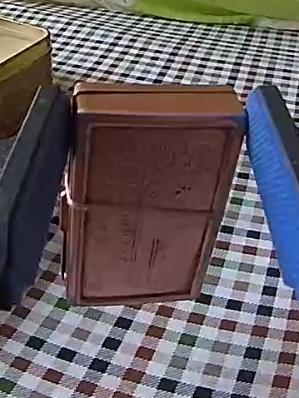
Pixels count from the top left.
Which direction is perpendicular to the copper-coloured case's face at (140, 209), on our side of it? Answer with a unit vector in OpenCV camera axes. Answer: x=0.13, y=0.62, z=-0.77
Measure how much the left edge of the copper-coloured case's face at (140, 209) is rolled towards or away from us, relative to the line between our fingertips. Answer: 8 degrees towards.
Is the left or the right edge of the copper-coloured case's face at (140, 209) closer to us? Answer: Left.
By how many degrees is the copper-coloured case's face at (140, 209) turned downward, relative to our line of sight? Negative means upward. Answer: 40
